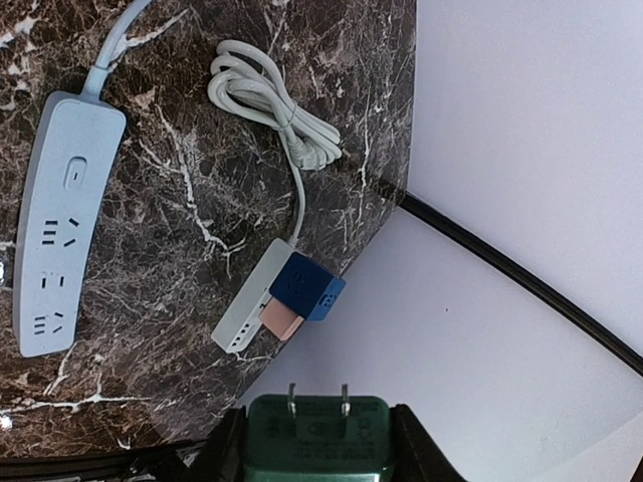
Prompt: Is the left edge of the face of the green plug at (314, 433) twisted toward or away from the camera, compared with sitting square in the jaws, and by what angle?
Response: toward the camera by 1°

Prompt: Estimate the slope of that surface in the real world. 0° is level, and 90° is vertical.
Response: 81°

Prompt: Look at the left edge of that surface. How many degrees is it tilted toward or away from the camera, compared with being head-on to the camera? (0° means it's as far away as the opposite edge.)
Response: 0°

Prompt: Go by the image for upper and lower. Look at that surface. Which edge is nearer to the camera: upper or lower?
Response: the lower edge

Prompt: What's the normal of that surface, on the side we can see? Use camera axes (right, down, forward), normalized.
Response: [0.00, -0.75, -0.66]

